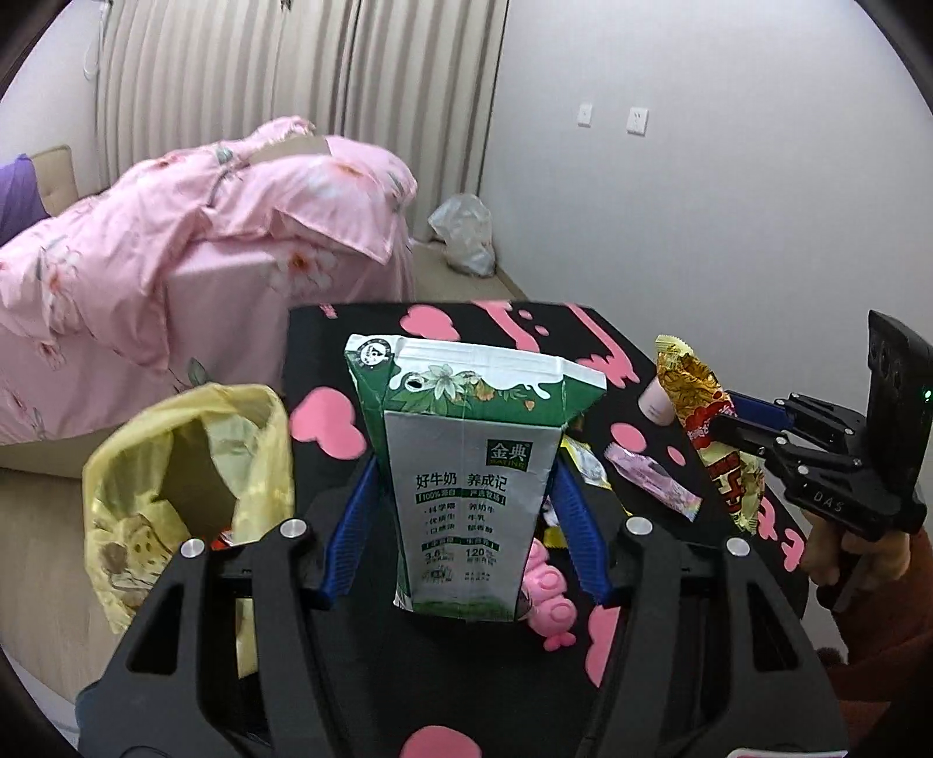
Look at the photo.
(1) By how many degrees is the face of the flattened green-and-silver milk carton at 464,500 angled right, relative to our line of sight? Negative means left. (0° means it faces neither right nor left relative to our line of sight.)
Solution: -4
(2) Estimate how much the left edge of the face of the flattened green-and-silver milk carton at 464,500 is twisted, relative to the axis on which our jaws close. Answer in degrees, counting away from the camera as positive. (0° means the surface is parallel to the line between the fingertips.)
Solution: 4
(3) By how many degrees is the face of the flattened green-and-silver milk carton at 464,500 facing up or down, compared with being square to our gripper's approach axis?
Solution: 8° down
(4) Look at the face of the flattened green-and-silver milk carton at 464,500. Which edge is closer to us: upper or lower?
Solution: the upper edge
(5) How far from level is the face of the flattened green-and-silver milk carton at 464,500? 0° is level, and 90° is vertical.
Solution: 77°
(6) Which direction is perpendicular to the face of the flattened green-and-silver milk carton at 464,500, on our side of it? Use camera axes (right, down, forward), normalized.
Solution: [-0.05, 0.41, -0.91]
